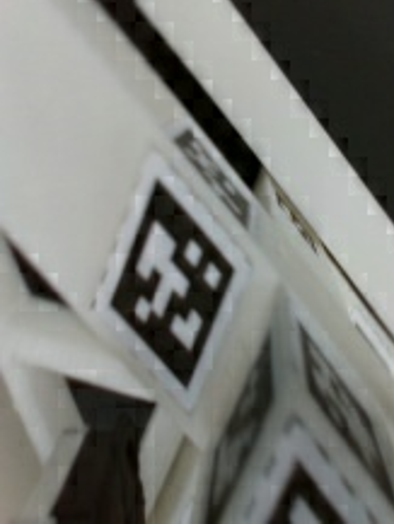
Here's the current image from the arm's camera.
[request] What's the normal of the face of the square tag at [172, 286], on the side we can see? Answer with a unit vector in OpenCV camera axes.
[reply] (-0.14, 0.25, -0.96)
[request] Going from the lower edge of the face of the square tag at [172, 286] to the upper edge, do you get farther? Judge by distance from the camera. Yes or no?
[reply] No.
